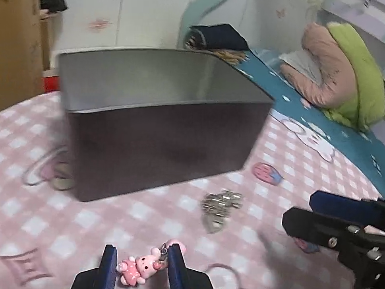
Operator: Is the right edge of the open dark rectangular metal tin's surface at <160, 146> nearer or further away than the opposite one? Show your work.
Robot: Normal (right, down, forward): [0.45, 0.63, -0.63]
Result: further away
